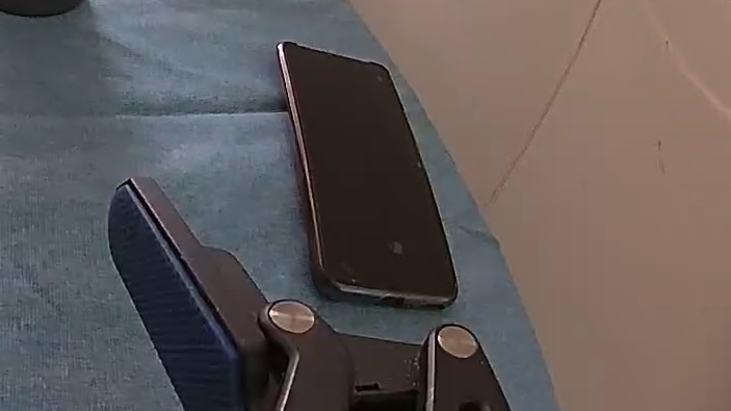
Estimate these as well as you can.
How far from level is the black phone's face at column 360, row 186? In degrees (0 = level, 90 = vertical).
1 degree
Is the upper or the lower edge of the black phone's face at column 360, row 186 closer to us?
lower
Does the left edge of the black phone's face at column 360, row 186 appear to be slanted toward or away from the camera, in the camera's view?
toward
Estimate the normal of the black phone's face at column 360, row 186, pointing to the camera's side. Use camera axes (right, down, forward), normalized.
(0.47, -0.65, -0.60)
